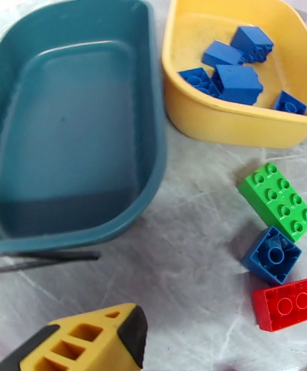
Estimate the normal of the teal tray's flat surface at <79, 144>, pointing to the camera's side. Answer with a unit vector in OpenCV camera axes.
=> [0.04, -0.38, -0.92]
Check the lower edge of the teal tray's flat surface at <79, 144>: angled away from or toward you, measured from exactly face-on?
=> toward
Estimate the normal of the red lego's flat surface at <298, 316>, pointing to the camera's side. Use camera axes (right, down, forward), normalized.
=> [-0.04, -0.37, -0.93]
